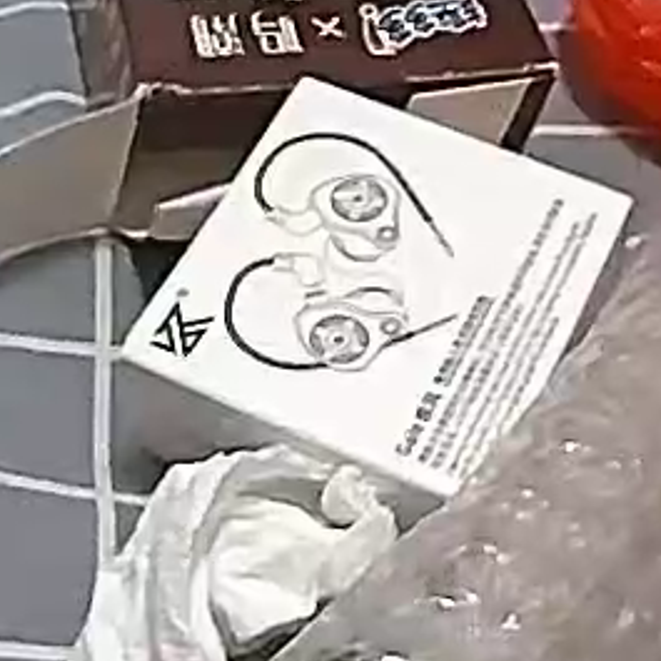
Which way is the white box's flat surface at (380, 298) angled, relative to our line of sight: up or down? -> Up.
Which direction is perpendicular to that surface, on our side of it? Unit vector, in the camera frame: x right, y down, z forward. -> x=-0.04, y=-0.52, z=-0.85
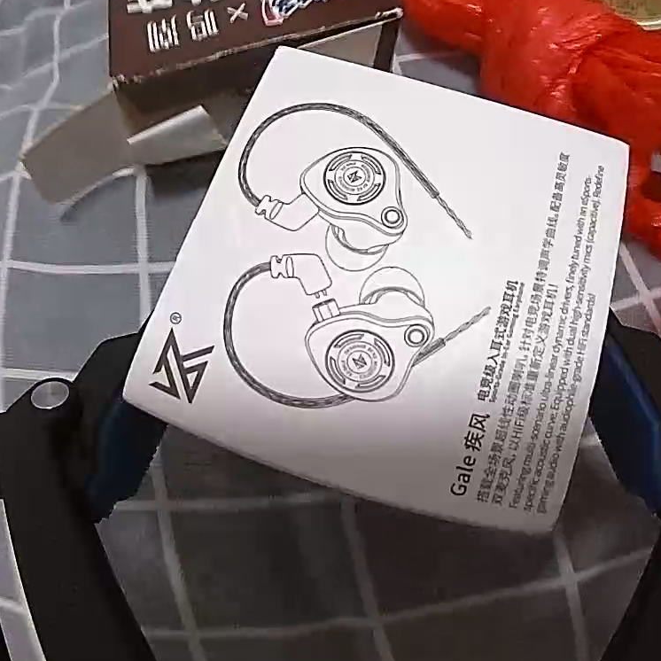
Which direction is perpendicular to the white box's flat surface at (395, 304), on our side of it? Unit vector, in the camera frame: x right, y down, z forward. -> x=-0.08, y=-0.15, z=-0.99
